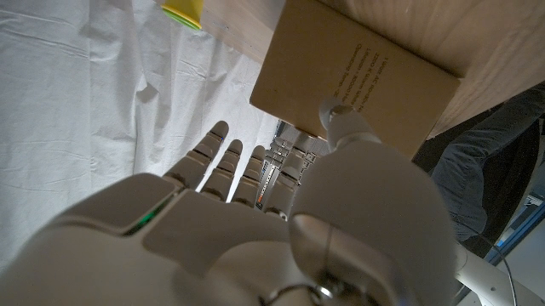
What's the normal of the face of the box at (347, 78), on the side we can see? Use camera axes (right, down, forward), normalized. x=-0.06, y=0.23, z=-0.97
